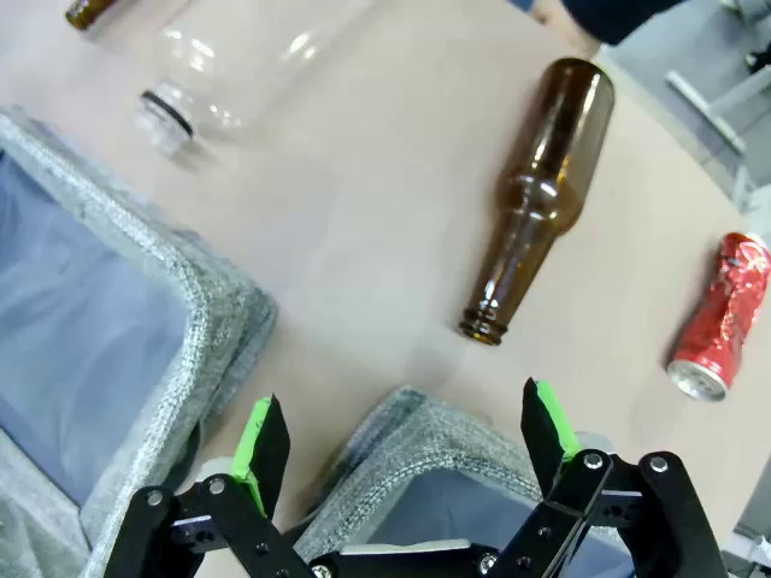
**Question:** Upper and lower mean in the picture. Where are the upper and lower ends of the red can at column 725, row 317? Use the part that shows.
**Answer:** column 755, row 237 and column 689, row 394

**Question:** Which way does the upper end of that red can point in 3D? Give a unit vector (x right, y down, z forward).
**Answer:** (0.63, -0.77, 0.15)

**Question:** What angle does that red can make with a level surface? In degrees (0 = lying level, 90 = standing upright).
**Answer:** 1°.

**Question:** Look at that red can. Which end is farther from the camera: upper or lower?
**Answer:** The upper end.

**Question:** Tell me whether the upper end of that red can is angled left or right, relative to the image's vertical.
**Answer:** Right.

